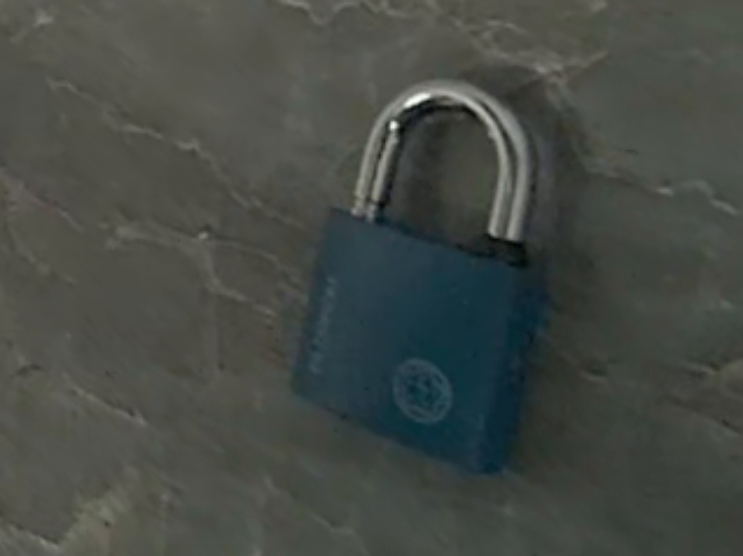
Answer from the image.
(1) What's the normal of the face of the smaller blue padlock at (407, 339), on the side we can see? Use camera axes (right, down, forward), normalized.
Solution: (-0.53, -0.07, -0.84)
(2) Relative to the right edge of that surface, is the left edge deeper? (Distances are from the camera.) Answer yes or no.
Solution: Yes
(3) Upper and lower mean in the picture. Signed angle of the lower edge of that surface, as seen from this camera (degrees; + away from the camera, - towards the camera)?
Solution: -3
